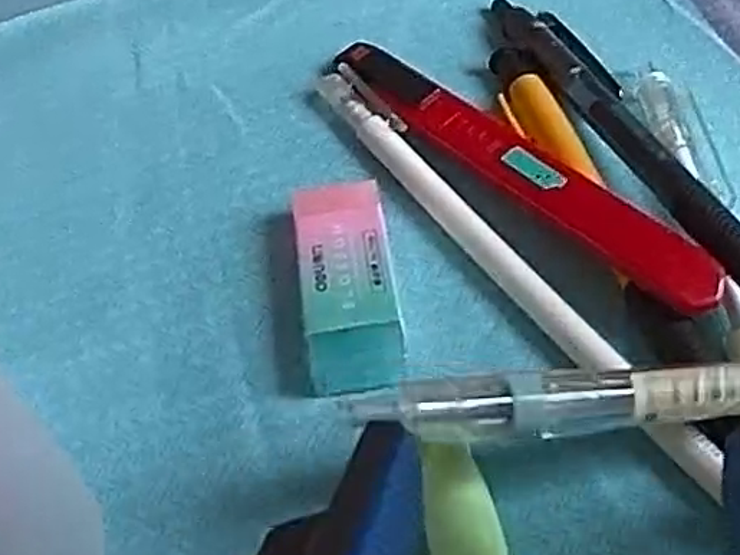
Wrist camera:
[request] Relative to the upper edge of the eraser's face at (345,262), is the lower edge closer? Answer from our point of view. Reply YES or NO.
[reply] YES
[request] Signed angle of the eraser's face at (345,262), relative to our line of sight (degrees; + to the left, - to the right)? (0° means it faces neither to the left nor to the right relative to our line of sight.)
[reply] 7
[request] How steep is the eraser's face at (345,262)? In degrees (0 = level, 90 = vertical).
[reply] 1 degree
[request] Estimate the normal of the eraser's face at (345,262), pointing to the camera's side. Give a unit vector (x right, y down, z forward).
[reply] (-0.08, -0.60, -0.79)
